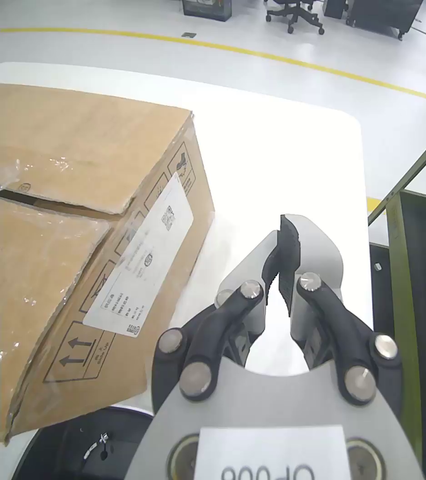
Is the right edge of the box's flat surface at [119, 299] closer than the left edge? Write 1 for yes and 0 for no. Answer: 0
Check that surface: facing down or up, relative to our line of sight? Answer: Down
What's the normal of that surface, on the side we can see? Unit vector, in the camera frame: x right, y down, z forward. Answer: x=0.93, y=0.23, z=-0.29
